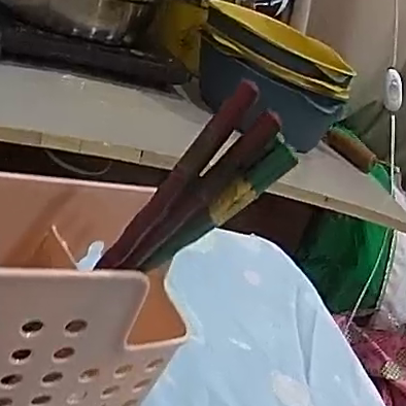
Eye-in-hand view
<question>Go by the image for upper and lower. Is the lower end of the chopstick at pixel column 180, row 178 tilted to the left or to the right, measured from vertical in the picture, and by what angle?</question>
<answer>To the left by 39 degrees</answer>
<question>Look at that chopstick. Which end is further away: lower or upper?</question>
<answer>The lower end</answer>
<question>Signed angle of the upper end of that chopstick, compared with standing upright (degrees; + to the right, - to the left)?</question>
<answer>18</answer>
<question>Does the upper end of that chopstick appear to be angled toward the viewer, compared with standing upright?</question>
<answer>No</answer>
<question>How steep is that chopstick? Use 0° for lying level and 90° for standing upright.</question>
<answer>70 degrees</answer>
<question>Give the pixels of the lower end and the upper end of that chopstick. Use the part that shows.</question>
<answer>column 101, row 270 and column 253, row 84</answer>
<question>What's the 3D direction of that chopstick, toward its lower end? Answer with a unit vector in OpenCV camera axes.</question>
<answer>[-0.67, 0.71, 0.22]</answer>
